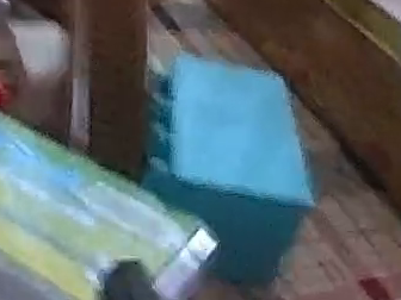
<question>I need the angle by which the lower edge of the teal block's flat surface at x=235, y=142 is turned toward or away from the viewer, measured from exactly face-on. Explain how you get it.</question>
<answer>Normal (right, down, forward): x=0.25, y=-0.78, z=-0.57
Result: Toward by 55°</answer>
